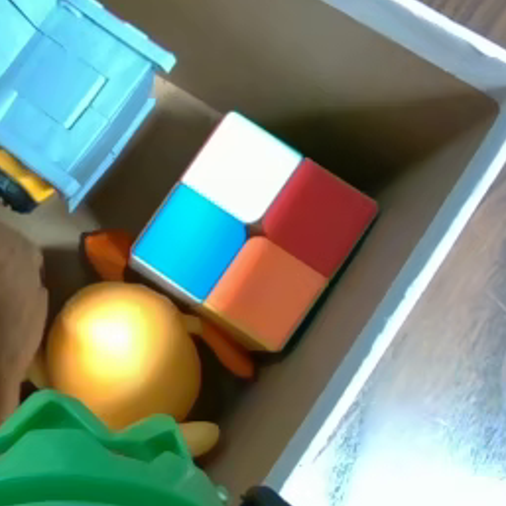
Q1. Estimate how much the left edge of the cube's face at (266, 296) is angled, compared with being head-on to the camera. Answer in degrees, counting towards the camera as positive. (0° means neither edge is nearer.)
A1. 10

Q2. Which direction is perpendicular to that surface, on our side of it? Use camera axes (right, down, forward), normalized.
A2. [0.16, -0.12, -0.98]

